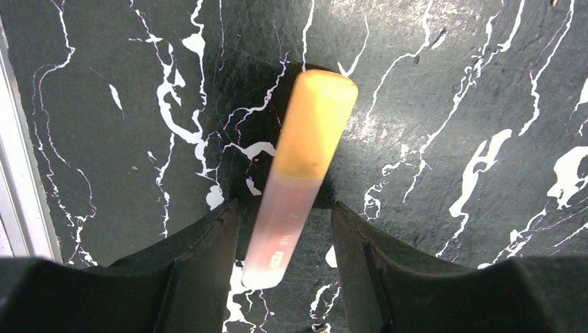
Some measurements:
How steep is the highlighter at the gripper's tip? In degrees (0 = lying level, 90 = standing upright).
1°.

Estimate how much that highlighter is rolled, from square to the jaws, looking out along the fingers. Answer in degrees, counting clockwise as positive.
16

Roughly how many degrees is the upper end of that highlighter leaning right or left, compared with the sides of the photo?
19° right.

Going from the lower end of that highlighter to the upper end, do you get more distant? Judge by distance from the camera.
No.

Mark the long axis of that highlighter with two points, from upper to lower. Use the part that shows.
(330, 71) and (256, 291)

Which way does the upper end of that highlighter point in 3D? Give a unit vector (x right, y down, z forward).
[0.27, -0.83, -0.49]

